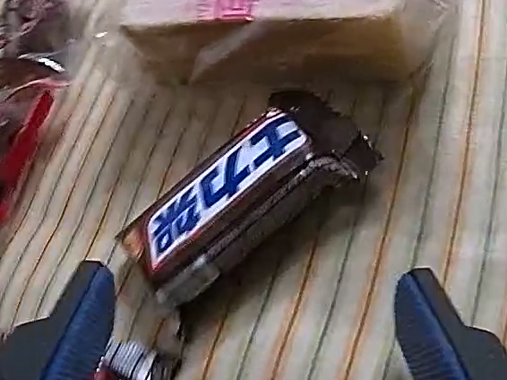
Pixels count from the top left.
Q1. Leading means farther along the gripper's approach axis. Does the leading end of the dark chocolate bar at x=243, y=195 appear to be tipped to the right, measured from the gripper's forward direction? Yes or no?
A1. Yes.

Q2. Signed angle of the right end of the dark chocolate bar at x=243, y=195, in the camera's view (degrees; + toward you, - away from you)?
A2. -2

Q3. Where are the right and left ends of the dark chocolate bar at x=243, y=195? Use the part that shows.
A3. x=342, y=108 and x=143, y=280

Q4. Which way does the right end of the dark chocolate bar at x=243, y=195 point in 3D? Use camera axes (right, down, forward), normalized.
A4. x=0.75, y=-0.66, z=0.05

